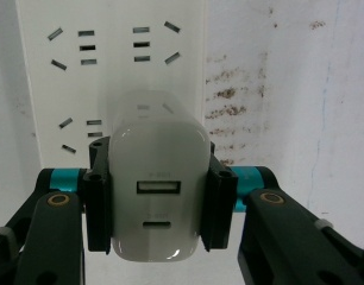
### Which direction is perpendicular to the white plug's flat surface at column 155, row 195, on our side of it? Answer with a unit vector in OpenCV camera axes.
(0.21, 0.29, -0.93)

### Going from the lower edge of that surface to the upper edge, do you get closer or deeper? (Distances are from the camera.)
Closer.

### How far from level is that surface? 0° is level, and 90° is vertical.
1°.

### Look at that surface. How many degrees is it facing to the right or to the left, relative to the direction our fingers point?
1° to the left.

